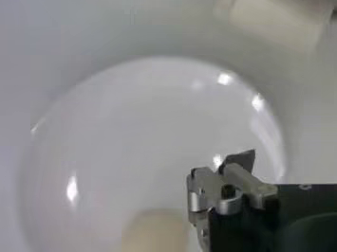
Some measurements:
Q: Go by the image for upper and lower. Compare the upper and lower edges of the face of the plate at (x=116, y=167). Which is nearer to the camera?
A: Upper
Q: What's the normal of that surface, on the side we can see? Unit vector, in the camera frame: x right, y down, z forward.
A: [0.02, 0.25, -0.97]
